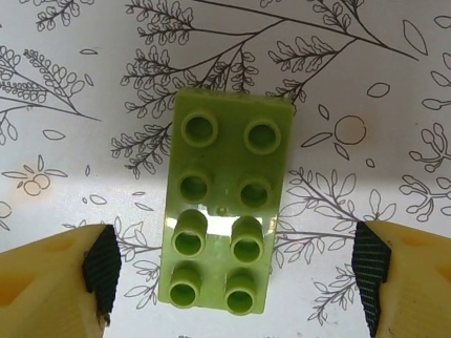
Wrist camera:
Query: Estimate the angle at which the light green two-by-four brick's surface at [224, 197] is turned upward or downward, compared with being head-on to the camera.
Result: Downward by 28 deg
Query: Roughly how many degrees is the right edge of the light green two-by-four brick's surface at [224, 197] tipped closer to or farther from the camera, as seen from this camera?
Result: Closer to the camera by 4 deg
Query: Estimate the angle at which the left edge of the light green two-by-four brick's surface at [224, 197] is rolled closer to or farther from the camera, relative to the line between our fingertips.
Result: Farther from the camera by 3 deg
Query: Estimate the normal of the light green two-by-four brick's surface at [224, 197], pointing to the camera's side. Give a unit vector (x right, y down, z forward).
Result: (-0.05, 0.41, -0.91)
